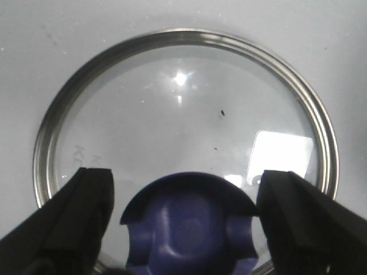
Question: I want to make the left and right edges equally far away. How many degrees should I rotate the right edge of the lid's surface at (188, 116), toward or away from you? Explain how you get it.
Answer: Normal (right, down, forward): x=0.01, y=0.30, z=-0.96
Result: Turn it toward me by 2 deg

